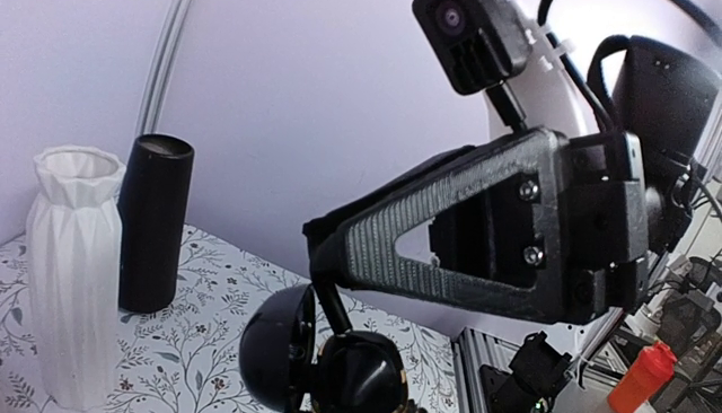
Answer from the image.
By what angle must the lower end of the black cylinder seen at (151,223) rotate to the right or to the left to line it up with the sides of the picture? Turn it 7° right.
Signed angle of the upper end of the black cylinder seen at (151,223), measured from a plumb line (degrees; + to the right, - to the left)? -2
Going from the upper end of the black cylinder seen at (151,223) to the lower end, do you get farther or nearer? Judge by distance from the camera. Farther.
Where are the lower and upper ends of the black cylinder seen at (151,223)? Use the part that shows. (143,312) and (165,135)
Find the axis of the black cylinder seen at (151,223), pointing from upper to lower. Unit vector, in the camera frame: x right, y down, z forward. [-0.33, 0.90, 0.28]
